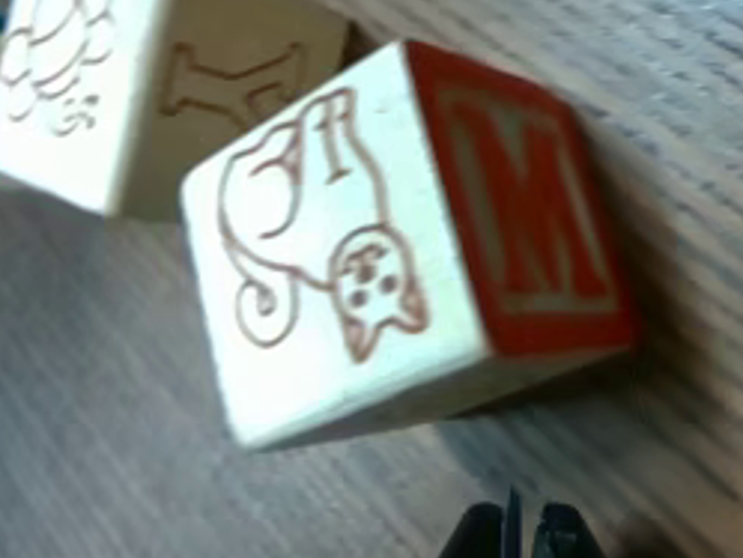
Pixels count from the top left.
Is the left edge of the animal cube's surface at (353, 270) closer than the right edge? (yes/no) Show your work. Normal (right, down, forward): [-0.62, -0.04, -0.79]
Result: No.
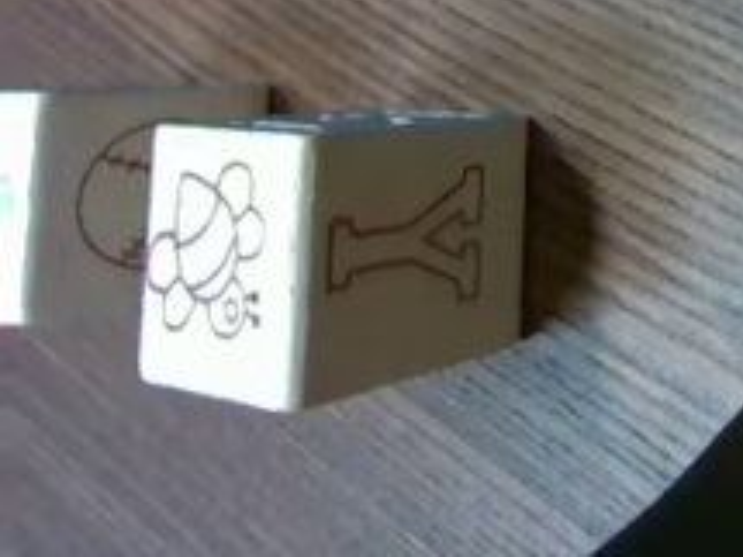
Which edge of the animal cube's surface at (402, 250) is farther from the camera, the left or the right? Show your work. Normal (right, down, forward): [0.57, 0.16, -0.81]
Result: Right.
